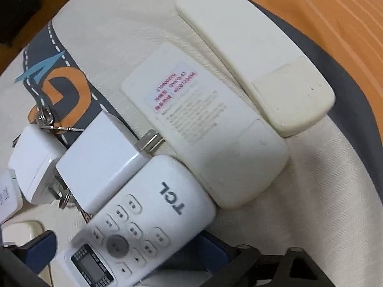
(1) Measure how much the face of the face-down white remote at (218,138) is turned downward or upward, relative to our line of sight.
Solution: up by 16°
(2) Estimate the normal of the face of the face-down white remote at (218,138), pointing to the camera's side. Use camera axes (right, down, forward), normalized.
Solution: (-0.21, -0.25, -0.95)
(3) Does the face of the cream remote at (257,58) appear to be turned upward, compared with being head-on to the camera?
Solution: yes
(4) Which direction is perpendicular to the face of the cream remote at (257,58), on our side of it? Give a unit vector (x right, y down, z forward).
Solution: (-0.23, -0.27, -0.94)
